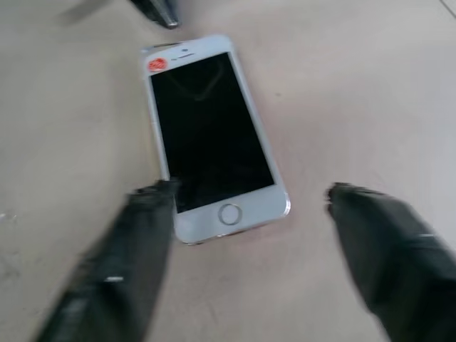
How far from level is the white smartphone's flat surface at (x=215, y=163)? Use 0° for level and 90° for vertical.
1°.

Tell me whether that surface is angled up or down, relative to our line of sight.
Up.

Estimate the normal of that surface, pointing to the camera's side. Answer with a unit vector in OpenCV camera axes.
x=-0.01, y=-0.33, z=-0.94

